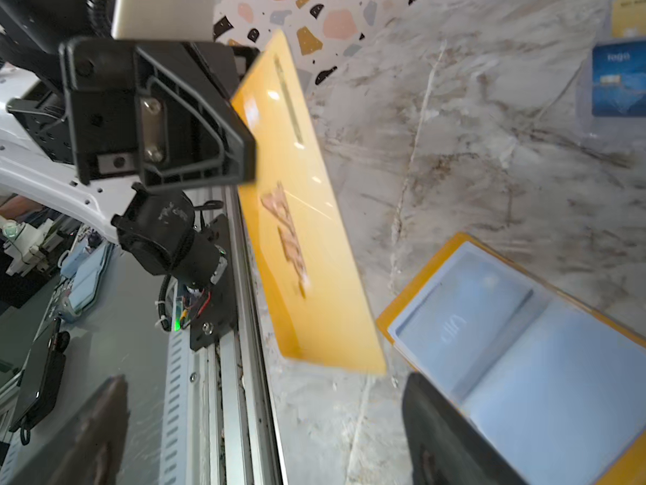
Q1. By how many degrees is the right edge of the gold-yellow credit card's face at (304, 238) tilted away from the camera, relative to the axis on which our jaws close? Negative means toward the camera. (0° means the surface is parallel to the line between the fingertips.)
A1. -61

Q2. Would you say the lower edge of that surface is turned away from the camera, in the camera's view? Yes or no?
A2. Yes

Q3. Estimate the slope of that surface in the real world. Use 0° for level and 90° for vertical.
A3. 46°

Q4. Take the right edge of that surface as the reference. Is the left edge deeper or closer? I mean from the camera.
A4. Deeper

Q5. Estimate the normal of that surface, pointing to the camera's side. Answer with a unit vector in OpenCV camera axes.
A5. x=-0.78, y=0.21, z=-0.59

